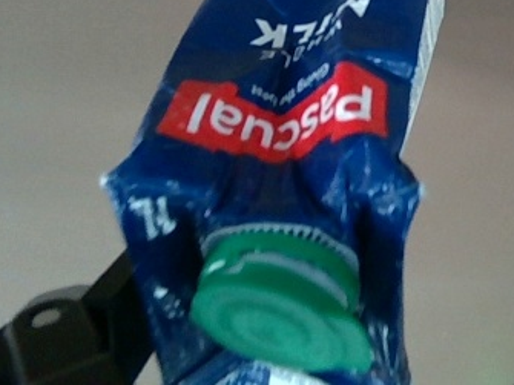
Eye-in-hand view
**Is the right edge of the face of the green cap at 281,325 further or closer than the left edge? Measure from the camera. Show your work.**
Normal (right, down, forward): (-0.32, 0.71, -0.62)
Result: Closer

